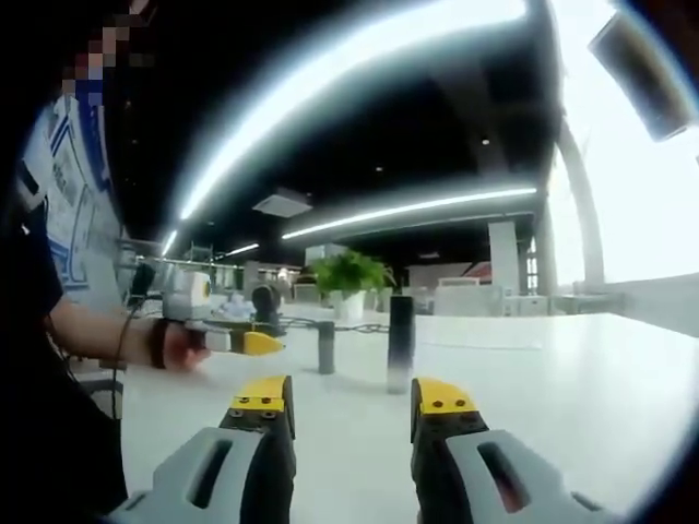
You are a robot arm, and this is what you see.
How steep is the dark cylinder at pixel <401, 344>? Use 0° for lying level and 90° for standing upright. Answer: 88 deg
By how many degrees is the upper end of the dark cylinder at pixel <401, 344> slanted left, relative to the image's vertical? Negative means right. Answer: -3
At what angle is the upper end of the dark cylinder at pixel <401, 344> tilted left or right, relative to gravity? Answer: 0 deg
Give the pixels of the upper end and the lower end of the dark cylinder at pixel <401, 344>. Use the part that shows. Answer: <402, 296> and <398, 392>
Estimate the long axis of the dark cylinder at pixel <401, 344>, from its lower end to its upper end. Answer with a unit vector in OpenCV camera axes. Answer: x=0.03, y=-0.99, z=0.14
